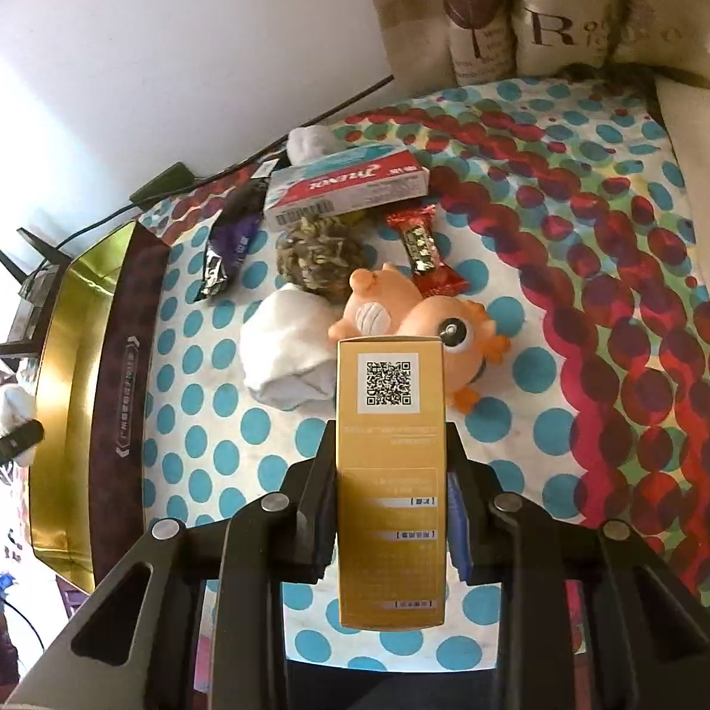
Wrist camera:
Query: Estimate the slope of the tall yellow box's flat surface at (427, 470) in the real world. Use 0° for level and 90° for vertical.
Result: 14 degrees.
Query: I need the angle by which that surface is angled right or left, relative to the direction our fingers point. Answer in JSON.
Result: {"direction": "left", "degrees": 3}
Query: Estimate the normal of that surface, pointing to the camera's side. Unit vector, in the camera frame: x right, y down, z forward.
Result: [-0.14, -0.29, -0.95]
